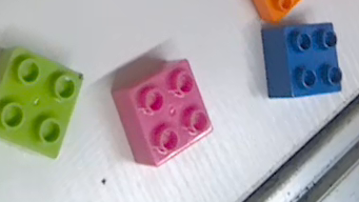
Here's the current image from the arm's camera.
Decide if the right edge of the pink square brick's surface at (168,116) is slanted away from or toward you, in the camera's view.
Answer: Away from me
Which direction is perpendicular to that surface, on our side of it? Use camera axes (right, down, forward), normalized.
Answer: (0.38, 0.09, -0.92)
